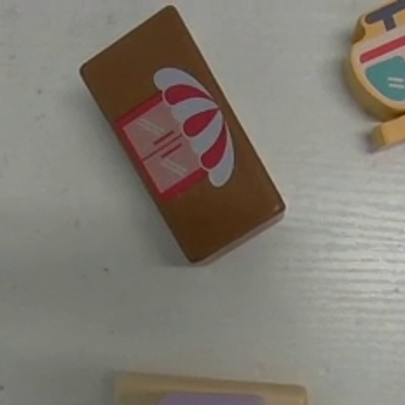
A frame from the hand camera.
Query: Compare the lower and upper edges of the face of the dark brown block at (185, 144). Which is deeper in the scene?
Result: upper
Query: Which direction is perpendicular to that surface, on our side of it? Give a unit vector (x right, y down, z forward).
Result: (-0.10, -0.11, -0.99)
